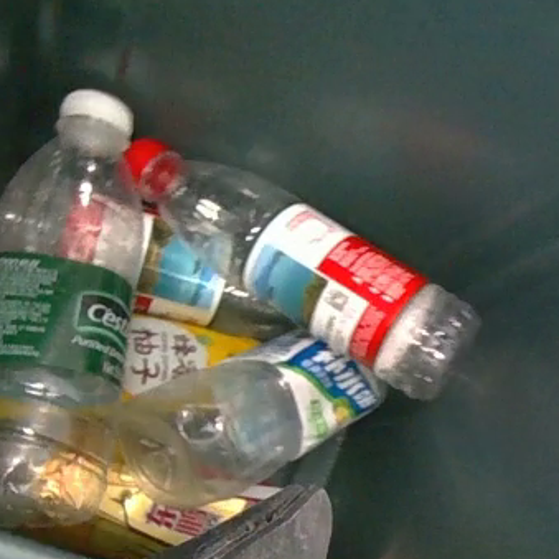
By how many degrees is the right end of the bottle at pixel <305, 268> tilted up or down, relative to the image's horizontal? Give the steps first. Ends: right <456, 365>; left <126, 153>
Result: Down by 33 degrees
